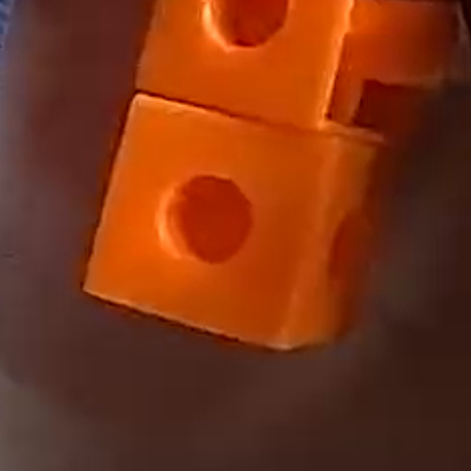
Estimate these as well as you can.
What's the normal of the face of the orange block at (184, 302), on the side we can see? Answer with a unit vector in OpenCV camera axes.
(-0.22, 0.13, -0.97)

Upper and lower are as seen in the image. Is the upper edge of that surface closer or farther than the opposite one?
closer

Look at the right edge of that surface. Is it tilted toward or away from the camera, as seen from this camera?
toward the camera

